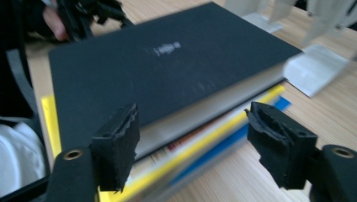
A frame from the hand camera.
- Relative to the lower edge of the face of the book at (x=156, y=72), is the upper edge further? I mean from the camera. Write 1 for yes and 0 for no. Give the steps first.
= Normal (right, down, forward): (-0.02, -0.63, -0.78)
Result: 1
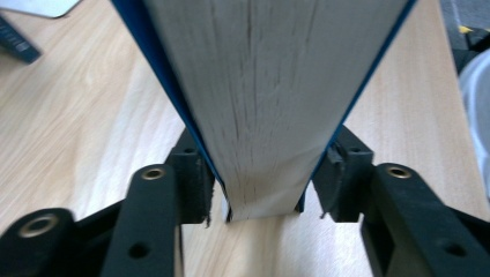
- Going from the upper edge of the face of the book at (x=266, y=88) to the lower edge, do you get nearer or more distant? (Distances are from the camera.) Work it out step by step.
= Normal (right, down, forward): (0.08, 0.81, -0.58)
Result: More distant.
